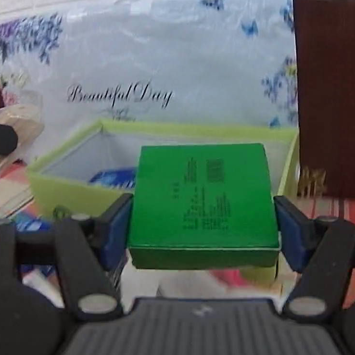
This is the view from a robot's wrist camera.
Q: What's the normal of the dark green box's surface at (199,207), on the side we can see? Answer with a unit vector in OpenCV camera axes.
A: [-0.07, -0.68, -0.73]
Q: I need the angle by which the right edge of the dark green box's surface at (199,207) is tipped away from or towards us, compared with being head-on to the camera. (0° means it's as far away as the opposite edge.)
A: 2 degrees towards
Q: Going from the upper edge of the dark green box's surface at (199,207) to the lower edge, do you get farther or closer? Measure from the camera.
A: closer
